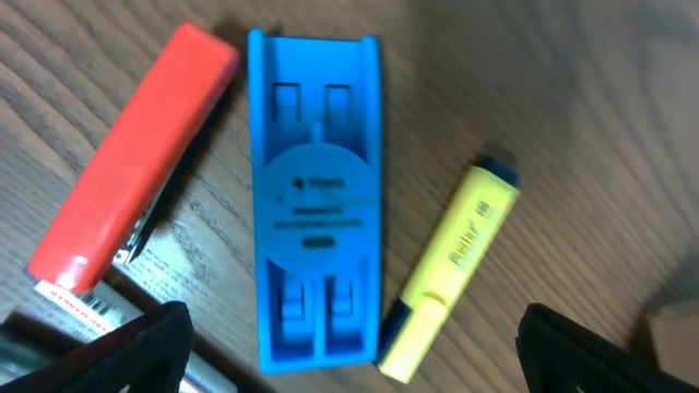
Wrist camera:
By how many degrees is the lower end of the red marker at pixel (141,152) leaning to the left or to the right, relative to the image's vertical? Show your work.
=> Ends: lower (57,287); upper (215,34)
Result: 32° to the left
